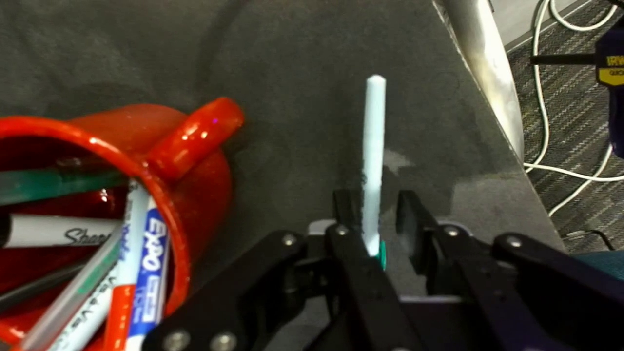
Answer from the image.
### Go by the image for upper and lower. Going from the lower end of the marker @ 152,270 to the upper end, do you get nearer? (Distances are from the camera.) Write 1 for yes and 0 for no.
0

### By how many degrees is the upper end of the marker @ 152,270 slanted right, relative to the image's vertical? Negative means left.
6

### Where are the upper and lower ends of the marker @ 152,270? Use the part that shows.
160,198 and 143,350

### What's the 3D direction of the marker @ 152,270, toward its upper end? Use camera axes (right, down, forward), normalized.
(-0.14, -0.82, 0.56)

